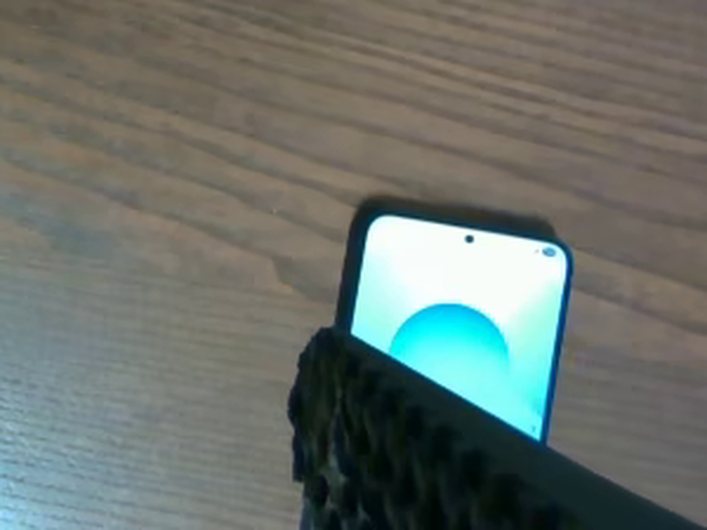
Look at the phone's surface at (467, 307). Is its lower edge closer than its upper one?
no
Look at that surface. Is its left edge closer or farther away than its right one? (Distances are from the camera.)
closer
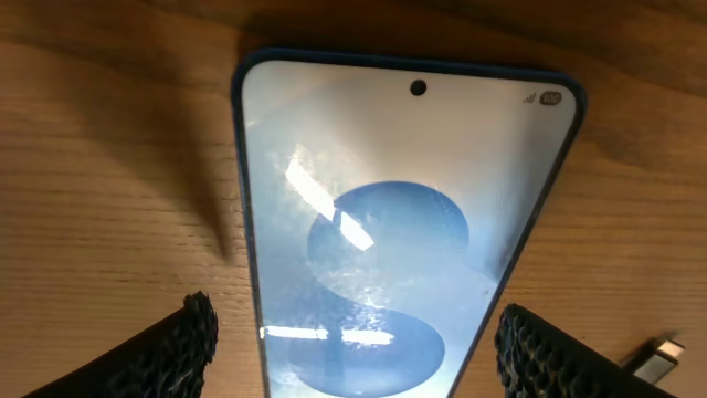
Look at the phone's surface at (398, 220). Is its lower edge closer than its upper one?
no
